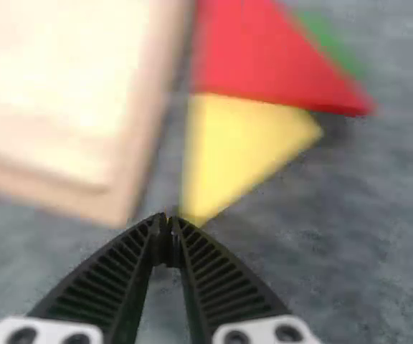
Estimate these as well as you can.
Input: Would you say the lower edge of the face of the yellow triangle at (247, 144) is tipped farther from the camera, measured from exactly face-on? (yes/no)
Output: no
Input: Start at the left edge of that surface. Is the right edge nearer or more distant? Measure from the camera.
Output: more distant
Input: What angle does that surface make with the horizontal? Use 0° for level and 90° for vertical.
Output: 3 deg
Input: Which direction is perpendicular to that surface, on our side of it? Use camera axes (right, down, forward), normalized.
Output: (0.07, -0.19, -0.98)
